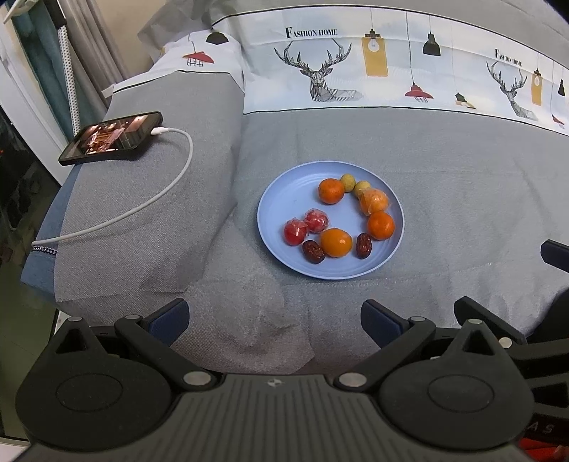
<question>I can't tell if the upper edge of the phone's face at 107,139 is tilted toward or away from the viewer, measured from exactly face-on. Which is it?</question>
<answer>away from the viewer</answer>
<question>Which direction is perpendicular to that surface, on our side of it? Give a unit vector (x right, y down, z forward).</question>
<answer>x=-0.03, y=-0.53, z=-0.85</answer>
